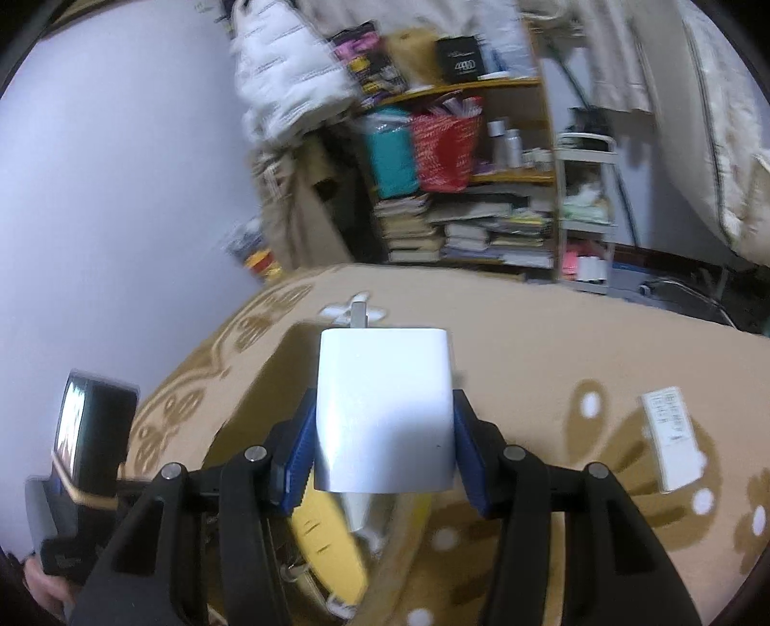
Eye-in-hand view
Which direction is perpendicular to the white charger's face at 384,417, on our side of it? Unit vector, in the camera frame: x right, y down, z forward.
(-0.02, -0.43, -0.90)
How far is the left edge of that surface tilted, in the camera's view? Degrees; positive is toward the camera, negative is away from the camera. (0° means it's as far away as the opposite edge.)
-1
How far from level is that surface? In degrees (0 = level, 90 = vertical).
29°
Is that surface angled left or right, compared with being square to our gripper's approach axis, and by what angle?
Left by 2°
